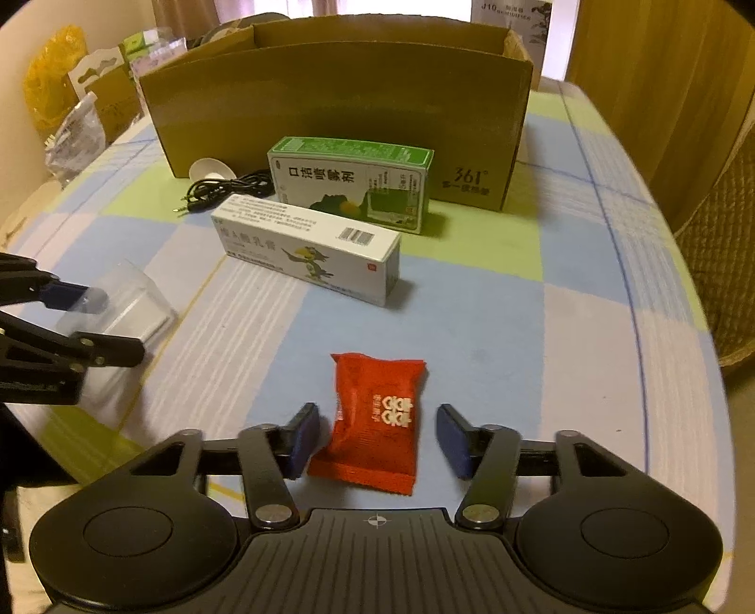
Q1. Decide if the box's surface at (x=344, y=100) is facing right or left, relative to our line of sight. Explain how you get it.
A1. Normal (right, down, forward): (-0.26, 0.78, -0.56)
Result: left

